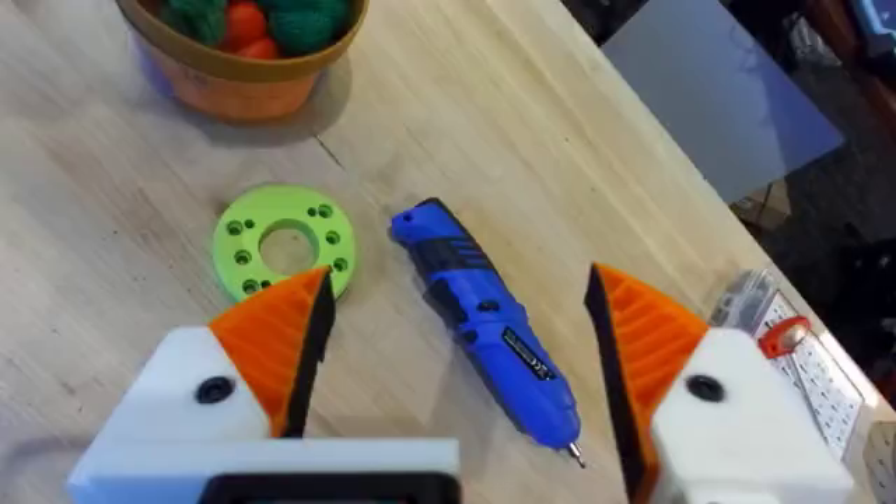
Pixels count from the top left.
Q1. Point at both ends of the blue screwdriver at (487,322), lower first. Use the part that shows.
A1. (567,452) and (413,203)

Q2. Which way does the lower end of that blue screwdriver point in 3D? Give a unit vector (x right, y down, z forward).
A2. (0.52, 0.85, -0.07)

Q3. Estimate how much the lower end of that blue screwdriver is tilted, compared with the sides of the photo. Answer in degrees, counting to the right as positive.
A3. 32

